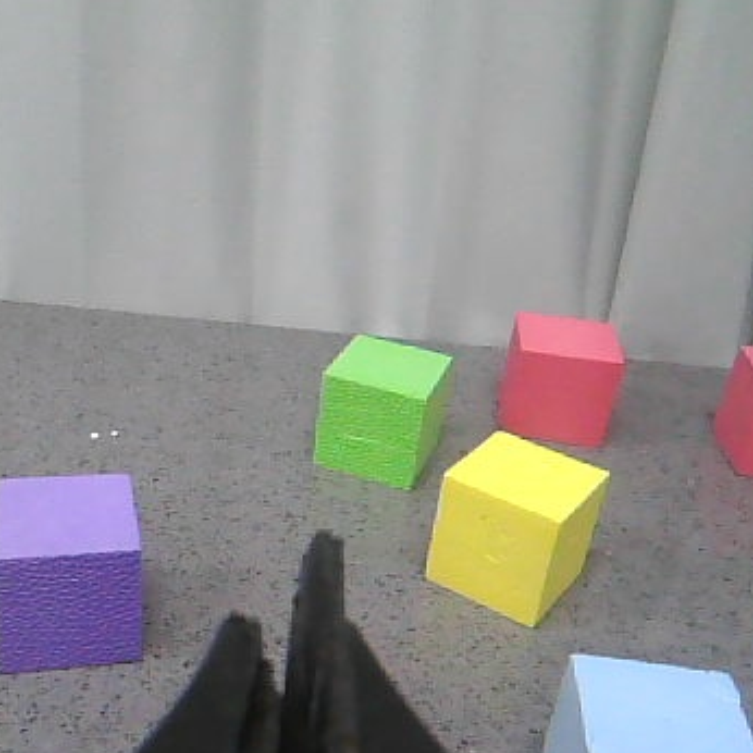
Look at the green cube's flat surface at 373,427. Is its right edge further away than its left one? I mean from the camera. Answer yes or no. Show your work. Normal (right, down, forward): [-0.30, 0.41, -0.86]
Result: No.
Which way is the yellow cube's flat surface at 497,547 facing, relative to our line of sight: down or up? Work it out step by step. Normal (right, down, forward): [-0.52, 0.34, -0.79]
Result: Down.
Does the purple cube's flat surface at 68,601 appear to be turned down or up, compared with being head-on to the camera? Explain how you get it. Normal (right, down, forward): [0.29, 0.44, -0.85]
Result: Down.
